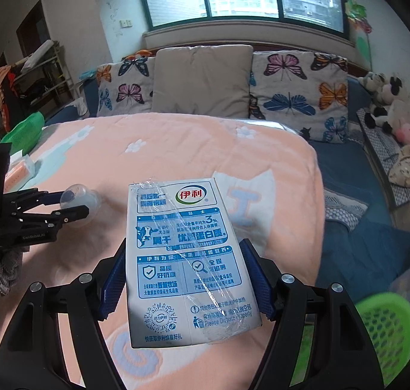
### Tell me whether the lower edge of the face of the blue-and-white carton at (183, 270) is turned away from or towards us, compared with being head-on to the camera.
Towards us.

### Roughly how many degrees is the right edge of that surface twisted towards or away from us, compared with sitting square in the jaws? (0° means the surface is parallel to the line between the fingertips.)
1° towards us.

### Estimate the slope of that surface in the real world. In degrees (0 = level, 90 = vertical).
9°.

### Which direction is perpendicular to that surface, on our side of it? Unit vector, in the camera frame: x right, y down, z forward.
x=0.07, y=-0.64, z=-0.77

